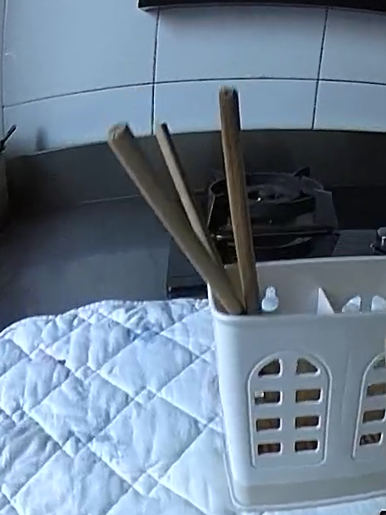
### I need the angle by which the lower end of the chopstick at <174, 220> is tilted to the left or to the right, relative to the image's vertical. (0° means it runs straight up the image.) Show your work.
Ends: lower <241, 312>; upper <110, 128>
Result: to the right by 35°

